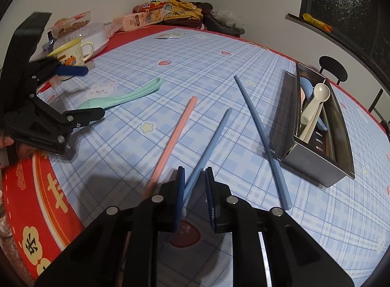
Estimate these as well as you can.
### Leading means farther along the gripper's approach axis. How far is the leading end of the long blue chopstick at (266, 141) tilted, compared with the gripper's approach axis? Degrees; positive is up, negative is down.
35

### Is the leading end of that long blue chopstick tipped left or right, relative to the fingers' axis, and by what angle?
left by 4 degrees

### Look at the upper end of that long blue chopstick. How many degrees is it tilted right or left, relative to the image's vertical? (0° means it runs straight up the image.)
left by 22 degrees

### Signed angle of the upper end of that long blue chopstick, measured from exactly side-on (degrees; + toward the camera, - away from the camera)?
-39

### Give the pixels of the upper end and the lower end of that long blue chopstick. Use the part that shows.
(234, 75) and (288, 210)

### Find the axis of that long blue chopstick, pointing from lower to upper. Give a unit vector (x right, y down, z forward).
x=-0.06, y=-0.81, z=0.59

